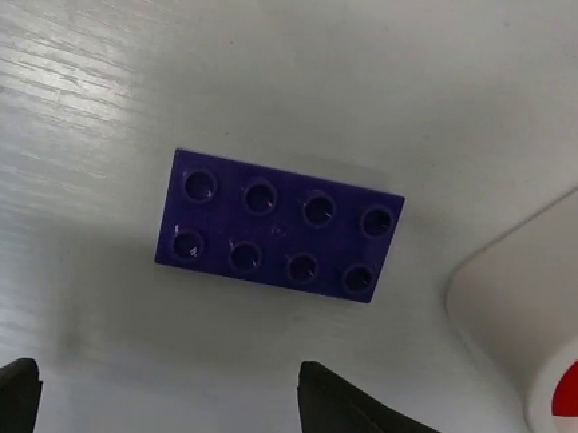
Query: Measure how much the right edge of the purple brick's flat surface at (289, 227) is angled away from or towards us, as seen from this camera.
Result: Away from us by 11°.
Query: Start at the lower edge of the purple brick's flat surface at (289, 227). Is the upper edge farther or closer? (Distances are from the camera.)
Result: Closer.
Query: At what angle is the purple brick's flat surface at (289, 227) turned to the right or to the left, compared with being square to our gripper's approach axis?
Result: To the right by 1°.
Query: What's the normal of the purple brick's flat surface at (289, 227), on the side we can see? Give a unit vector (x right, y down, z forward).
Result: x=0.19, y=0.15, z=-0.97
